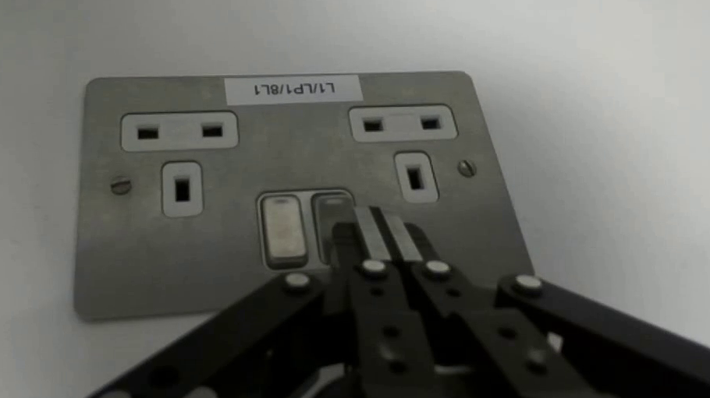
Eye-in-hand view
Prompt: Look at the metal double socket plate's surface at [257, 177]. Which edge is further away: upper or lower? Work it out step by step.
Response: Normal (right, down, forward): [0.24, -0.40, -0.88]
Result: Upper.

